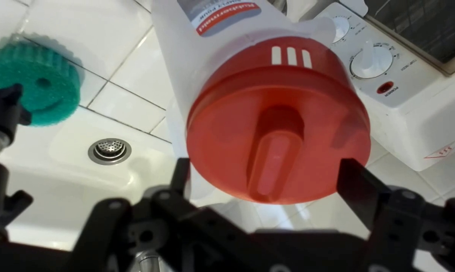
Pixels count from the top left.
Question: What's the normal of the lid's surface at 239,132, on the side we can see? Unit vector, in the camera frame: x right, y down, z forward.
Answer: (-0.11, 0.64, -0.76)

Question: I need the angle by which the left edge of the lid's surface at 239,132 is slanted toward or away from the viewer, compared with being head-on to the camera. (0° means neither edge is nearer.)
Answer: 6 degrees away

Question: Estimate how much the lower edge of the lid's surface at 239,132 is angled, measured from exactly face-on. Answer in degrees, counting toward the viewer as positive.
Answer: -39

